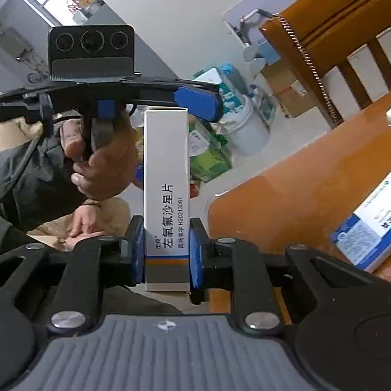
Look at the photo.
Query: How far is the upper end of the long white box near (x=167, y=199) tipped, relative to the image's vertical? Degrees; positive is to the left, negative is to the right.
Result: -1
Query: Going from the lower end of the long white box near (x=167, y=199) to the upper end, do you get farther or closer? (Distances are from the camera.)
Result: Farther
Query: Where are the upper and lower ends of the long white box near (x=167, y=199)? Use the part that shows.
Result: (x=168, y=107) and (x=166, y=291)
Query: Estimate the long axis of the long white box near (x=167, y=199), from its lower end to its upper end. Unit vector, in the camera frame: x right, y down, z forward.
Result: (-0.01, -0.98, 0.18)
